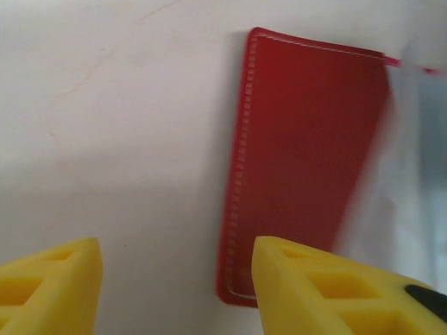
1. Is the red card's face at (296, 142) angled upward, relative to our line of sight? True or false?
True.
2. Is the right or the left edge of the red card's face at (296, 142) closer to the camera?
The left edge.
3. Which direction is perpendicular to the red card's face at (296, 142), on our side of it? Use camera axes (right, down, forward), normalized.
(0.20, -0.18, -0.96)
